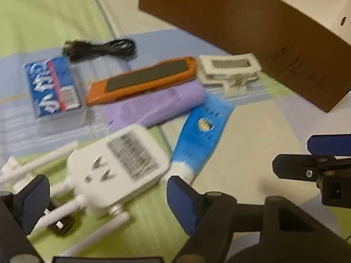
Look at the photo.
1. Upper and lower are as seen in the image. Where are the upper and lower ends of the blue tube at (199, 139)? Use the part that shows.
(220, 96) and (176, 182)
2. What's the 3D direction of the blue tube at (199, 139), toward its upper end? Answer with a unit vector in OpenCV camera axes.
(0.38, -0.61, 0.70)
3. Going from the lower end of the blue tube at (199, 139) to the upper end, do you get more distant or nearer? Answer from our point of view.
More distant.
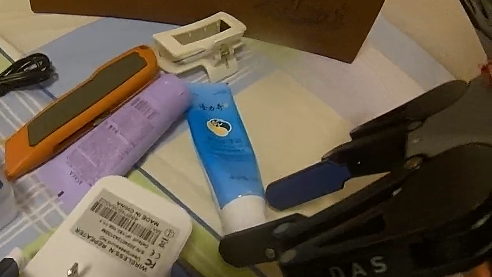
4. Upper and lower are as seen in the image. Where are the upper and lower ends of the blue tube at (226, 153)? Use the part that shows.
(200, 80) and (248, 227)
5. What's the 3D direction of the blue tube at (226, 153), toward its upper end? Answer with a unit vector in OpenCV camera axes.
(-0.29, -0.72, 0.63)
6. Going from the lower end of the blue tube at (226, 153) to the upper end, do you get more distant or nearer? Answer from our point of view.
More distant.
